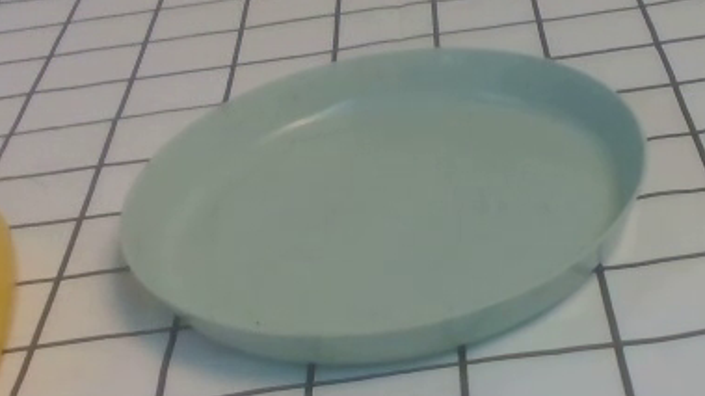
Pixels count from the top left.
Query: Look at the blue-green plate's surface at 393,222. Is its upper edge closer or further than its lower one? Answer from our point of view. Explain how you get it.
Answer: Normal (right, down, forward): (-0.20, -0.82, -0.53)
Result: Further
